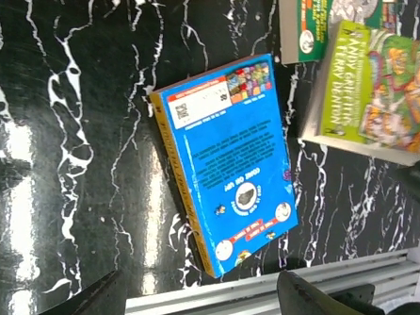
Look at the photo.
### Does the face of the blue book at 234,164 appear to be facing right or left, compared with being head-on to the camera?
right

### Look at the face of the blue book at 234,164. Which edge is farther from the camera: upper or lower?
the lower edge

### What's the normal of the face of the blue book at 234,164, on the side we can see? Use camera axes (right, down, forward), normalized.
x=0.59, y=0.10, z=-0.80

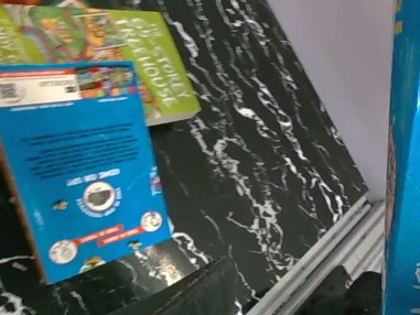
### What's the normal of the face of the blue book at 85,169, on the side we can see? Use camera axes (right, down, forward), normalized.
x=0.57, y=0.02, z=-0.82

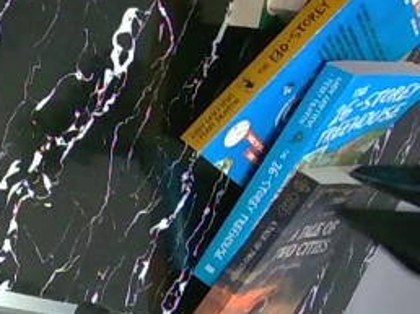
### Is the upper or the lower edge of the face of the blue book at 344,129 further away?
the lower edge

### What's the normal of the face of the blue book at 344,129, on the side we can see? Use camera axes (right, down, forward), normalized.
x=0.70, y=0.56, z=-0.44

